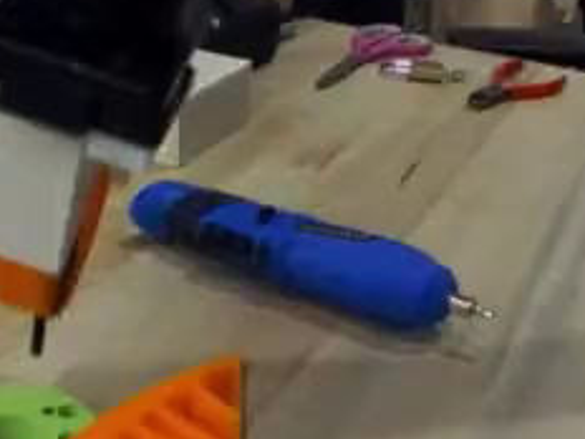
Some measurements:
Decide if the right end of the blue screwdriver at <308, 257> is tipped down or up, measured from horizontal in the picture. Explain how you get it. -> Ends: right <489, 319>; left <132, 197>
Result: down
